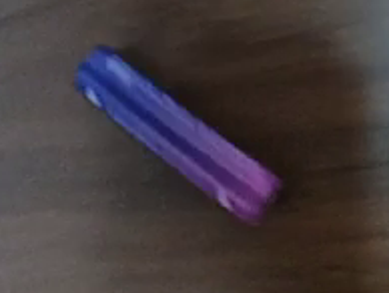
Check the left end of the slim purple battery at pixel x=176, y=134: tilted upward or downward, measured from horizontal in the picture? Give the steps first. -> Ends: left x=84, y=60; right x=269, y=204
Result: upward
